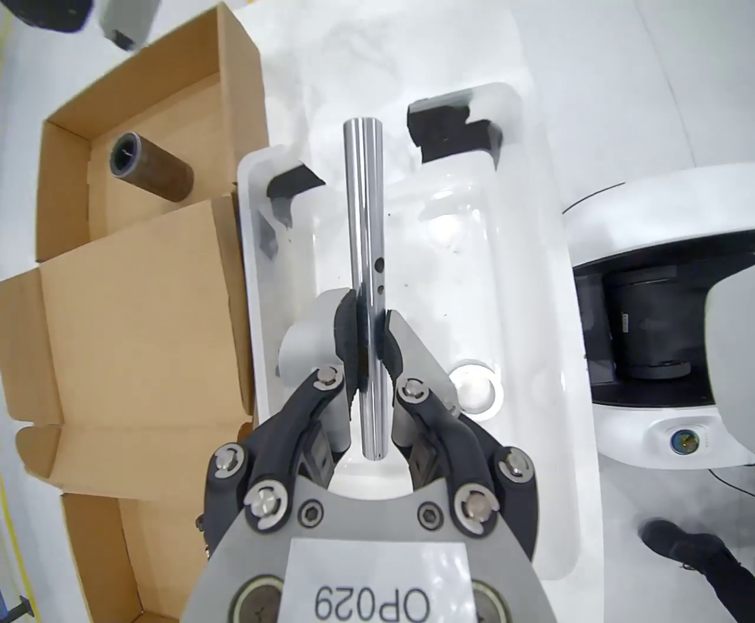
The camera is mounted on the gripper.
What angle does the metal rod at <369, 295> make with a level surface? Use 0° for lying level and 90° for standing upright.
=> 18 degrees
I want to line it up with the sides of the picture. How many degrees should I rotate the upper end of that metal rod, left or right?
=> Turn it right by 2 degrees
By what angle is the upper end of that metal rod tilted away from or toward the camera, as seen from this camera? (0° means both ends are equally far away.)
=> Toward by 16 degrees
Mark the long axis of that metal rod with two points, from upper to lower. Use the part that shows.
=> <363, 117> and <374, 459>
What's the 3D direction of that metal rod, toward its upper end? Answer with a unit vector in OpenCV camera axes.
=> [-0.02, -0.97, -0.26]
